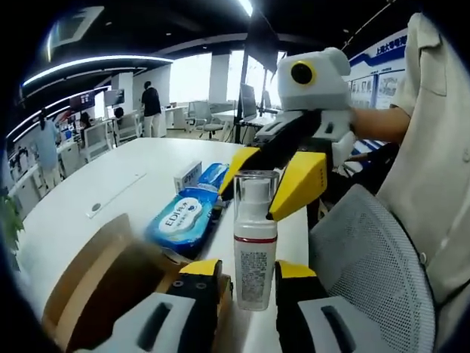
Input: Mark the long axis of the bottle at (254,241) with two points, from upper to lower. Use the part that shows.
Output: (253,170) and (254,310)
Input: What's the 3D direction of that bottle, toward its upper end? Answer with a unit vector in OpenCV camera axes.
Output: x=-0.02, y=-1.00, z=-0.04
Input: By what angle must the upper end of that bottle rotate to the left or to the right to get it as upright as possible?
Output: turn it 9° to the right
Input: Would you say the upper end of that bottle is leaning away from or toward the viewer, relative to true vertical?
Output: away from the viewer
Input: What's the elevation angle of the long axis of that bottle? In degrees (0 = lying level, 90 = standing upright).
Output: 63°
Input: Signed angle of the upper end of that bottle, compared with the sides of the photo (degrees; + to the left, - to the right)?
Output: 0
